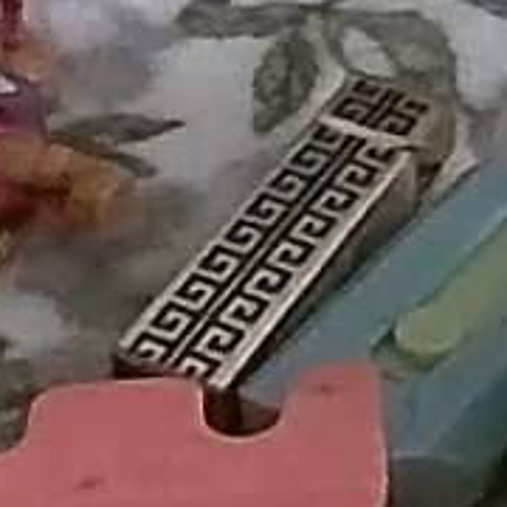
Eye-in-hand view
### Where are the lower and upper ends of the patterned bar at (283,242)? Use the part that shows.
(152,397) and (416,89)

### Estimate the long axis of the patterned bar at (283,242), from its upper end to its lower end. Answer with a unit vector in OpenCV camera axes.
x=-0.51, y=0.61, z=-0.60

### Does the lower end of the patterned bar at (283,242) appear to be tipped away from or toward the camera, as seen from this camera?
Toward.

